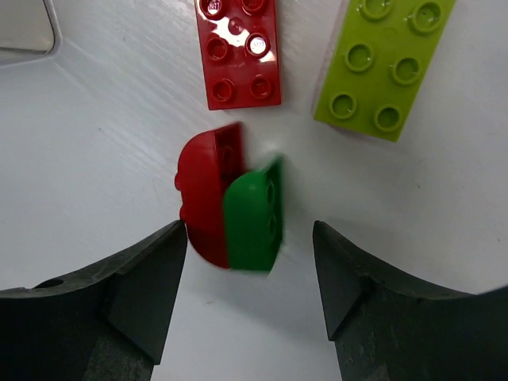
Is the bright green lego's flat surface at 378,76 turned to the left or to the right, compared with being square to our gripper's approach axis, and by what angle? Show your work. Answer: Normal (right, down, forward): [-0.14, 0.31, -0.94]
Fingers: [0.02, -0.77, 0.64]
Result: to the left by 7°
